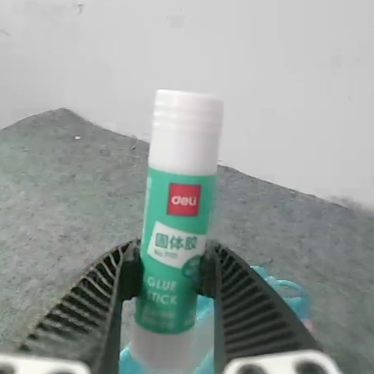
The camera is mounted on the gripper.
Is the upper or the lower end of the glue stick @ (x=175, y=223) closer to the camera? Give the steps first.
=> Ends: upper (x=189, y=92); lower (x=160, y=369)
Axis, lower to upper (right, down, forward): x=0.10, y=-0.97, z=-0.20
Result: Upper
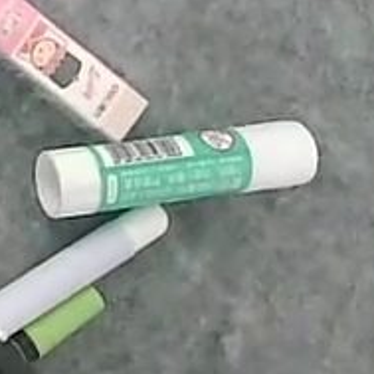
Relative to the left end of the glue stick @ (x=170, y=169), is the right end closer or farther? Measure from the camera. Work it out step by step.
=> Ends: right (x=318, y=152); left (x=36, y=186)
Axis, left to right (right, down, forward): x=0.86, y=-0.13, z=0.49
Result: Farther
